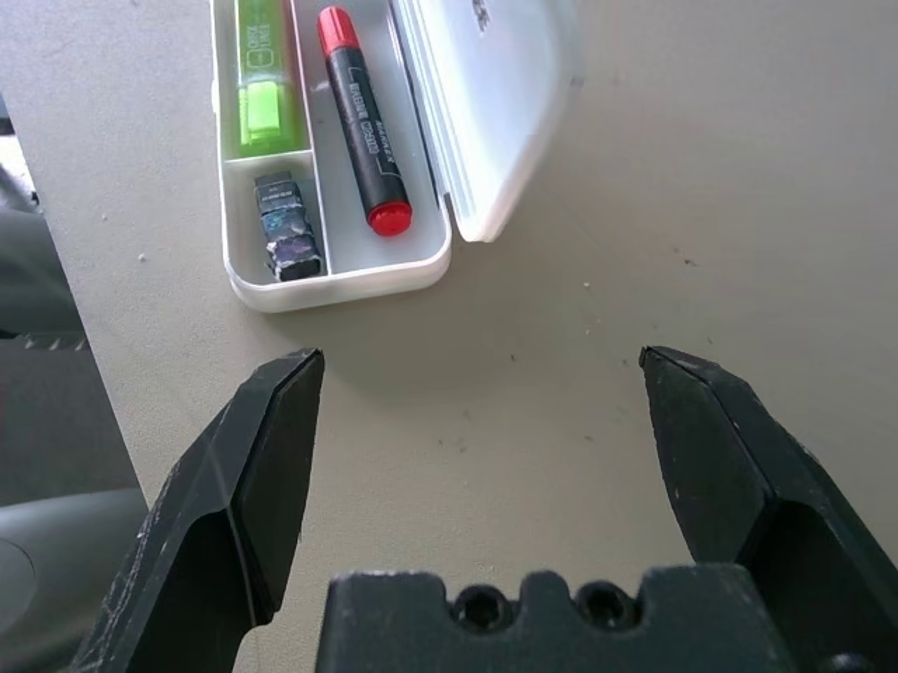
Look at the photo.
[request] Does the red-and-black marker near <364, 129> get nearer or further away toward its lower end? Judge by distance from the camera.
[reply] nearer
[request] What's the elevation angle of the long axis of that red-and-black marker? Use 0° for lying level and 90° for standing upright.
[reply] 0 deg
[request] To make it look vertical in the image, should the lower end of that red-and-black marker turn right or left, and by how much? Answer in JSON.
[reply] {"turn": "left", "degrees": 17}
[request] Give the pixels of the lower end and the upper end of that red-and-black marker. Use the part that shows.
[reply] <395, 234> and <327, 8>
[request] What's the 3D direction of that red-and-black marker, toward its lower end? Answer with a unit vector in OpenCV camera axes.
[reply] (0.28, 0.89, -0.36)
